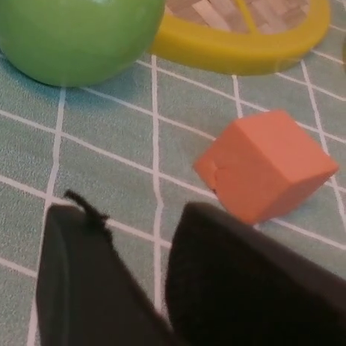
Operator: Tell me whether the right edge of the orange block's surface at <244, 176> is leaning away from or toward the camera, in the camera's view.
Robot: toward the camera
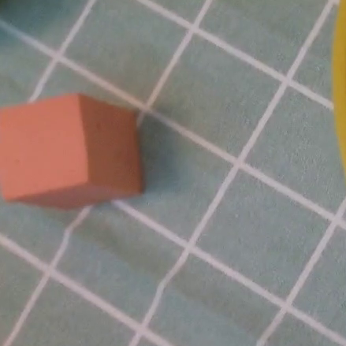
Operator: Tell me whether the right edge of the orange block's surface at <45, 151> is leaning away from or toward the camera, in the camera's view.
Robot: toward the camera
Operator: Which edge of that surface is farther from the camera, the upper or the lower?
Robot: the upper edge
